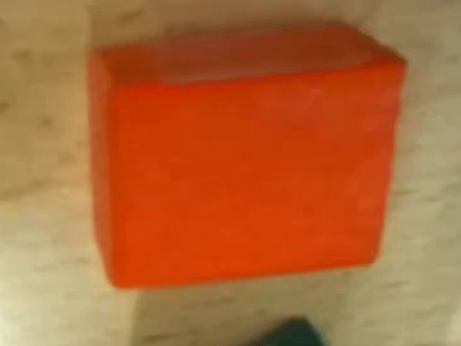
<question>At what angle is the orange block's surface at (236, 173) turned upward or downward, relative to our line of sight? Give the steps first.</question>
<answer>Normal (right, down, forward): x=0.25, y=0.35, z=-0.90
Result: down by 22 degrees</answer>
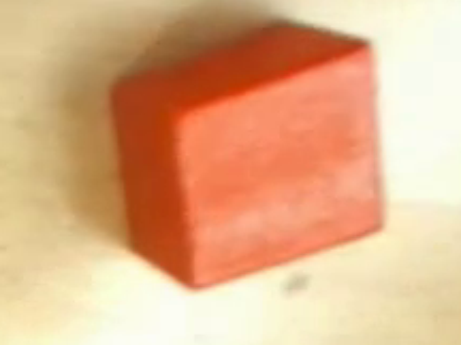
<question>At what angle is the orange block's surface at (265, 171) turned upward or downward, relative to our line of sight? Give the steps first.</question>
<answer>Normal (right, down, forward): x=0.42, y=0.22, z=-0.88
Result: down by 14 degrees</answer>
